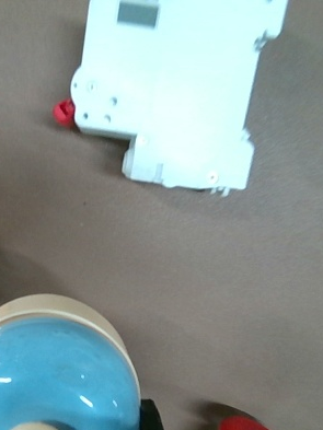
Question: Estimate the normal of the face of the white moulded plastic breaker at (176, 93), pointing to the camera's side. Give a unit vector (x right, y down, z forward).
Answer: x=0.15, y=0.12, z=-0.98

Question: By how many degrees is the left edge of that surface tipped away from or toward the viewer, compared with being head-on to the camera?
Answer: 10 degrees toward

